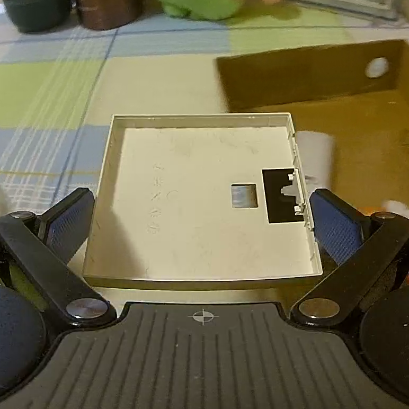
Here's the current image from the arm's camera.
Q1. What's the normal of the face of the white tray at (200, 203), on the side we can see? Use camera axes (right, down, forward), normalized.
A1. x=0.00, y=-0.52, z=-0.85

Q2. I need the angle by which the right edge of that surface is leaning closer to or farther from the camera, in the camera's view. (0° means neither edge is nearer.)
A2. 0°

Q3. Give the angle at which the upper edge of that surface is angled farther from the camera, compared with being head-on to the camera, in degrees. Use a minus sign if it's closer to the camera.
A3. 31

